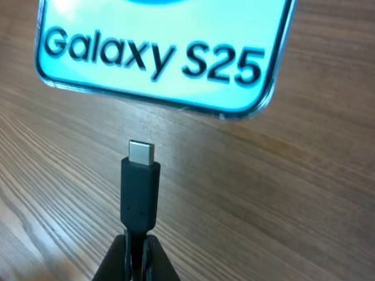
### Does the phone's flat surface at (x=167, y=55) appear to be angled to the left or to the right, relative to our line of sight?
Left

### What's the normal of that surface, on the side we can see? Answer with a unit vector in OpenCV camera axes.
[-0.16, 0.02, -0.99]

